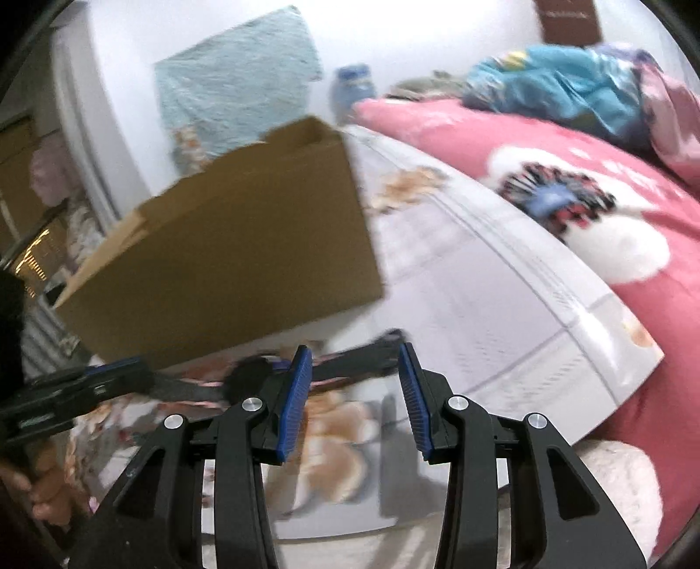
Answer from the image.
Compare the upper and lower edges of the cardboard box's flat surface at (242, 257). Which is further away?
the lower edge
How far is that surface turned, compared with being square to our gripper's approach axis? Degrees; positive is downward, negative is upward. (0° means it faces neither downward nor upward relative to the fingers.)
29
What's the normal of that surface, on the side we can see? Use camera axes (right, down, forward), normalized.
(0.20, 0.67, -0.72)
